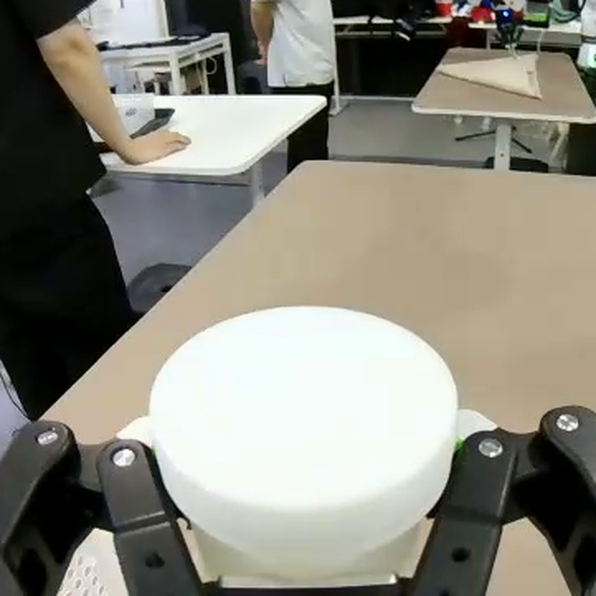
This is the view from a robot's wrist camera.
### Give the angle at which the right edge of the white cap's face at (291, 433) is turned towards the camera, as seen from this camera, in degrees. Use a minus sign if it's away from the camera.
6

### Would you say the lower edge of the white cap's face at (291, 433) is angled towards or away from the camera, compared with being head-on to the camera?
Towards

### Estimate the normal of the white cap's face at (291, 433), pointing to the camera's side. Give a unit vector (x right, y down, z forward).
[-0.06, -0.82, -0.57]

